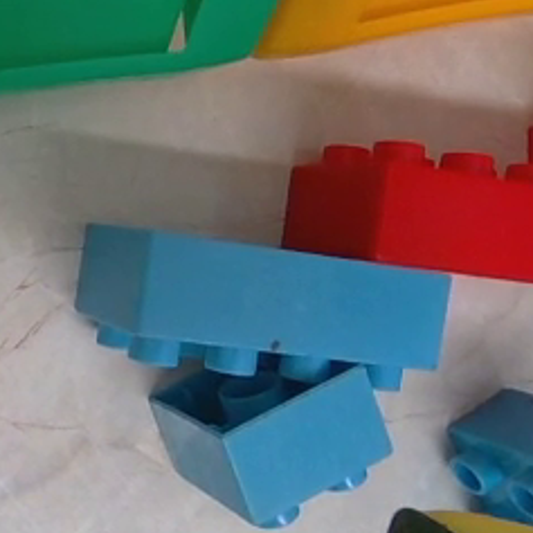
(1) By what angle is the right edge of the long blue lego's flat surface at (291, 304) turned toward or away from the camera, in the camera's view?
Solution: 33° away from the camera
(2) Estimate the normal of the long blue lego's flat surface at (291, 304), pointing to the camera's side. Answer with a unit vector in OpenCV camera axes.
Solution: (0.52, 0.09, -0.85)
